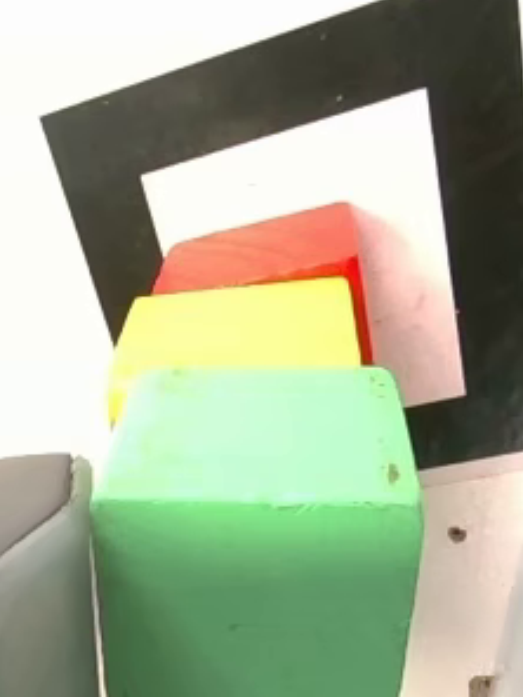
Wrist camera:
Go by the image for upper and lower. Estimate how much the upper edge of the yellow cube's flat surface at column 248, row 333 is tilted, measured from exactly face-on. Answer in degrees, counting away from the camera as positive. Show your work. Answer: Normal (right, down, forward): x=-0.10, y=-0.90, z=-0.43
Result: 65
